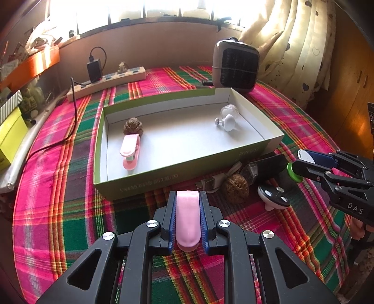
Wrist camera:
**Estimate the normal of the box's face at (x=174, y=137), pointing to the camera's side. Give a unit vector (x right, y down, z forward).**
(0.06, -0.66, -0.75)

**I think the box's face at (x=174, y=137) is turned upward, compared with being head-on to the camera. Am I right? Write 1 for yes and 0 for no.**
1

